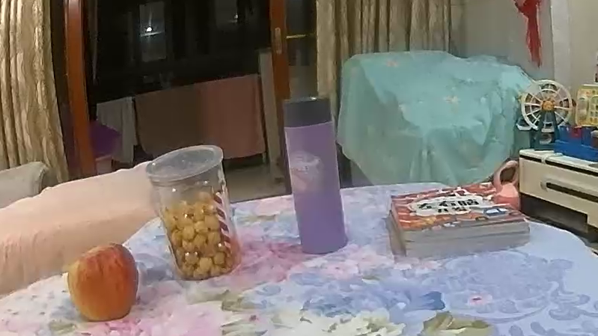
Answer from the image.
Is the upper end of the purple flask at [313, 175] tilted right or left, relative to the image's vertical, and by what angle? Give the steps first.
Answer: Ends: upper [306, 97]; lower [324, 254]
Result: Left by 7°.
